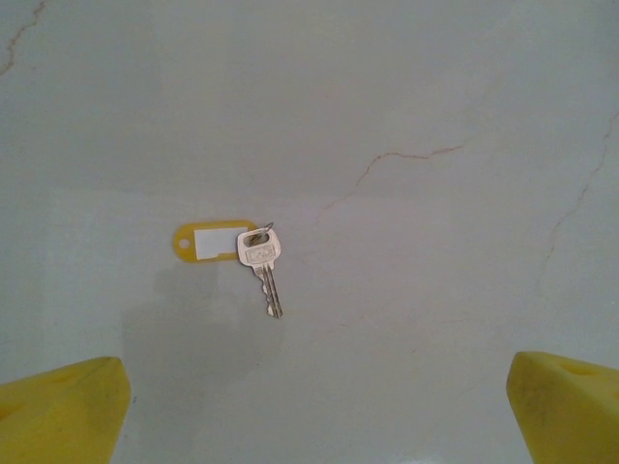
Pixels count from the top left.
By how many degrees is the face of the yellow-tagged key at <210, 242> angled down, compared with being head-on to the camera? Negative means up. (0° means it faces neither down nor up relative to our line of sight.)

-3

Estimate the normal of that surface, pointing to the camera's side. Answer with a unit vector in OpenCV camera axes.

x=0.31, y=-0.08, z=-0.95

